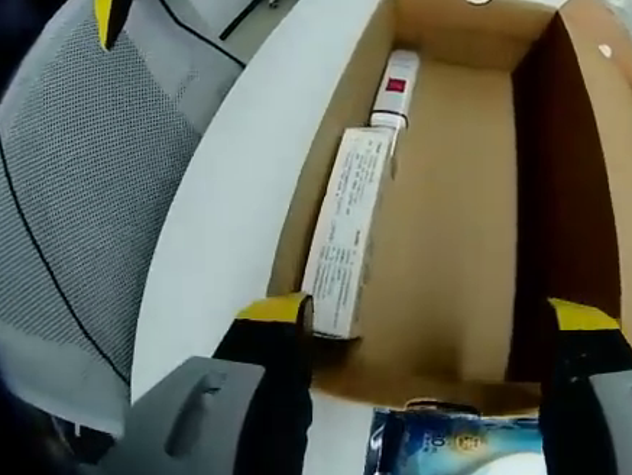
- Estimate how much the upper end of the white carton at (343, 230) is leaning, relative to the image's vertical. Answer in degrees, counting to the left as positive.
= -12
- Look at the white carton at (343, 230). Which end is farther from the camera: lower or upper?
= the upper end
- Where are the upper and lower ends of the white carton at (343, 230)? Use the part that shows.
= (368, 125) and (324, 336)
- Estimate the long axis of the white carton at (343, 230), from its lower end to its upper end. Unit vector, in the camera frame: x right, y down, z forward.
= x=0.24, y=-0.94, z=0.24
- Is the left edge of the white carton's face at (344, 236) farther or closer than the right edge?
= farther
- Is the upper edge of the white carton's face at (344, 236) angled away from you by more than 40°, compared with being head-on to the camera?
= no
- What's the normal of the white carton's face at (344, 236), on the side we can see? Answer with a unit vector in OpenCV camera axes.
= x=-0.26, y=-0.30, z=-0.92
